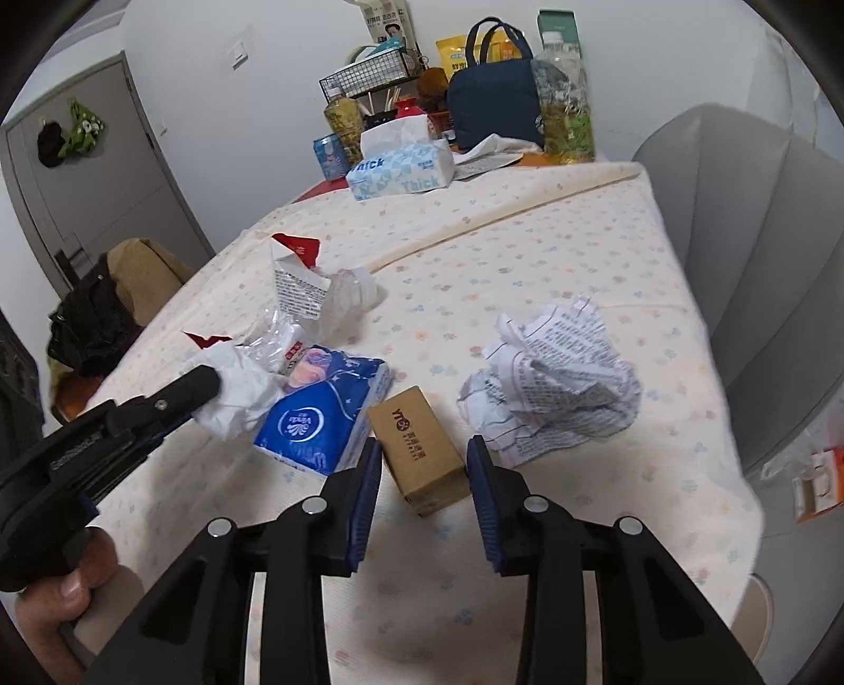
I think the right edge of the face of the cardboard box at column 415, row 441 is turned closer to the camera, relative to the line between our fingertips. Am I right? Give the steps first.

Normal (right, down, forward): (-0.21, -0.71, -0.68)
Line between the fingertips: (1.00, 0.00, 0.00)
Result: Yep

